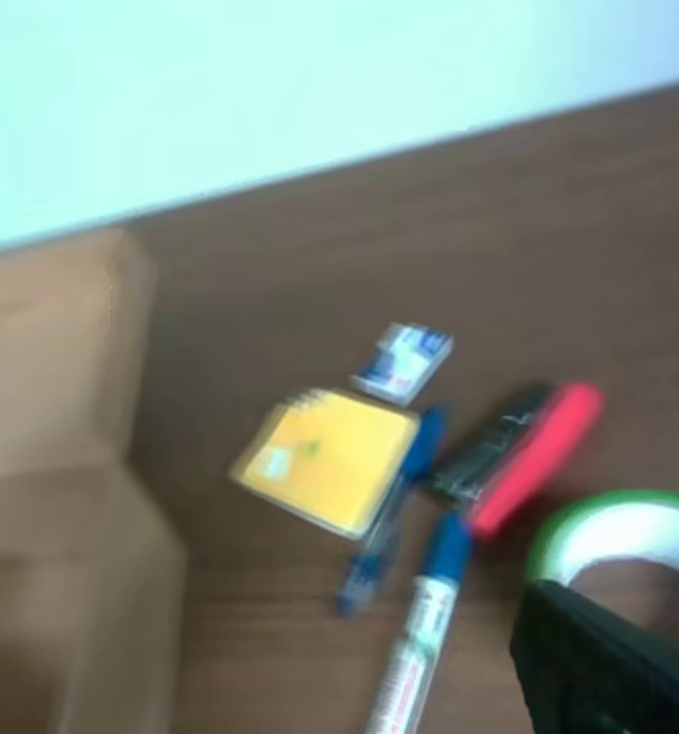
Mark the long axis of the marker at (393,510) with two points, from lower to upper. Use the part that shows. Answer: (344,616) and (441,406)
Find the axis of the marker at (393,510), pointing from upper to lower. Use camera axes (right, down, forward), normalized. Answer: (-0.41, 0.77, -0.49)
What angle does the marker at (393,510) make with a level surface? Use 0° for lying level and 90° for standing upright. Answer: 2°.
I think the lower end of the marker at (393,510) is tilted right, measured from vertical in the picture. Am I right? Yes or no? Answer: No.
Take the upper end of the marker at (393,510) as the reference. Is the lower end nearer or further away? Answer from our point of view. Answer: Nearer.
